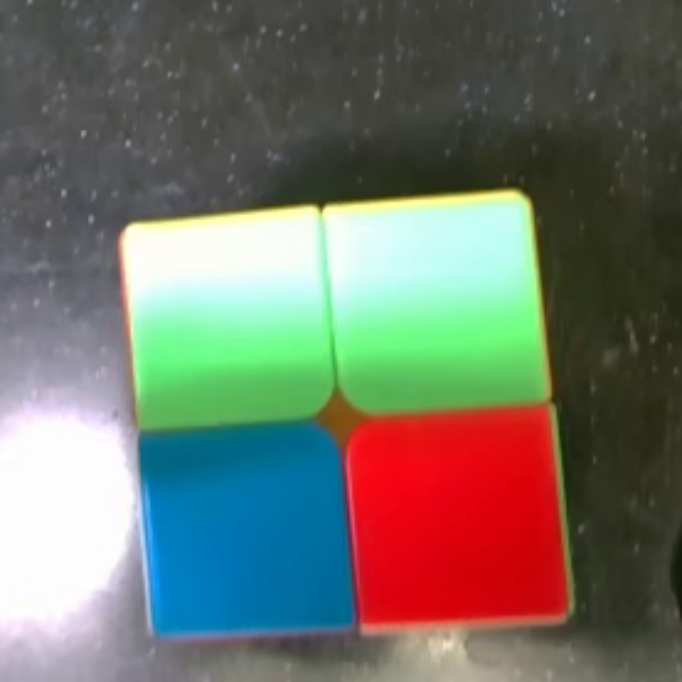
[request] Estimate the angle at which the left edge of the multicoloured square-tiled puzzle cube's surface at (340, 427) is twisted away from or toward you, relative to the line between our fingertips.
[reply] 4 deg away from me
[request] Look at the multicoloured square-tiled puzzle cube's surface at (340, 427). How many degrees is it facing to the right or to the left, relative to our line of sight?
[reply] 1 deg to the left
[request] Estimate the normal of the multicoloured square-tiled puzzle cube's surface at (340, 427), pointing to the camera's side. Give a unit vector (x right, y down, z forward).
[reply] x=-0.01, y=0.03, z=-1.00
